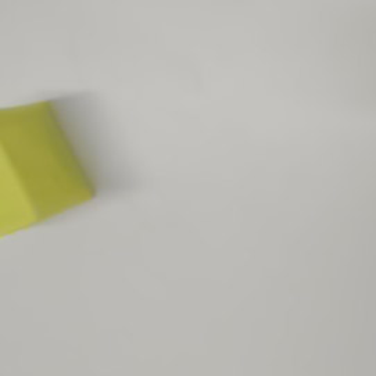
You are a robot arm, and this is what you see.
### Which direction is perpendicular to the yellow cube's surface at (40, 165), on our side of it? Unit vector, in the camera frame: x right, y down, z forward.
[0.84, -0.36, -0.41]

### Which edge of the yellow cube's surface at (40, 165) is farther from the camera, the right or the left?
Right

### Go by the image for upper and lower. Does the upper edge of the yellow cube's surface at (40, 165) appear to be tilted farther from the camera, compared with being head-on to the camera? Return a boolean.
True

